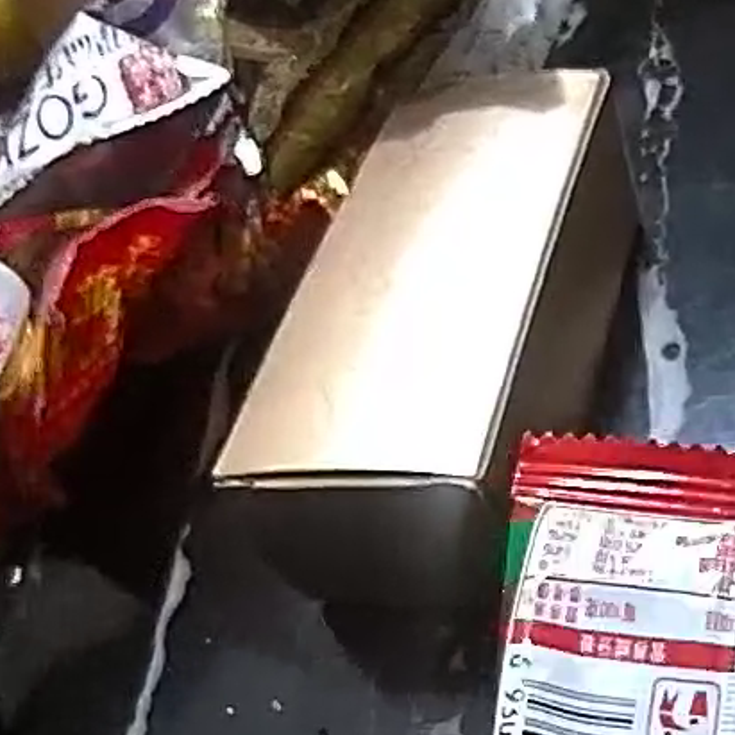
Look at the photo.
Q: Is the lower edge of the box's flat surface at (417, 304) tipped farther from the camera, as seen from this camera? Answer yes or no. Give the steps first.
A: Normal (right, down, forward): [-0.37, -0.66, -0.65]
Result: No
